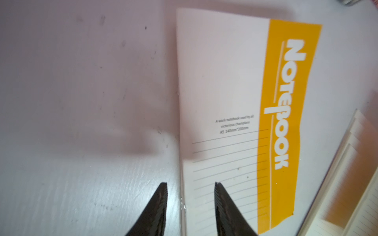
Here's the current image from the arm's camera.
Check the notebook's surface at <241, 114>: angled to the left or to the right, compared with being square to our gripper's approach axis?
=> To the right
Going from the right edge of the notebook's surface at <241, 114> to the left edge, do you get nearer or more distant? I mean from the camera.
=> Nearer
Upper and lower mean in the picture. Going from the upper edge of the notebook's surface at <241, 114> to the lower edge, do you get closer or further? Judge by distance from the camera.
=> Further
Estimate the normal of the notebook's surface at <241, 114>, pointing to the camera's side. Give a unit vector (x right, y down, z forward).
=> [0.21, 0.19, -0.96]
